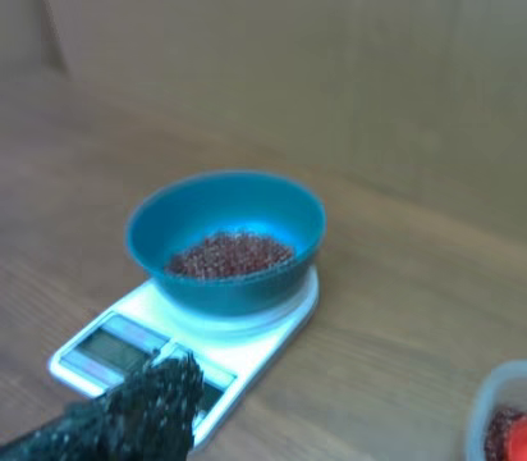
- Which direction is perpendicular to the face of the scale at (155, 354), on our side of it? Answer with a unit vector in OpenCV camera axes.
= x=-0.12, y=-0.74, z=-0.67
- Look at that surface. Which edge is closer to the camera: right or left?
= Right.
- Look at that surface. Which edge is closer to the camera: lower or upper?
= Lower.
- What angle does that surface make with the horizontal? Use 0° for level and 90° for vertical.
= 7 degrees.
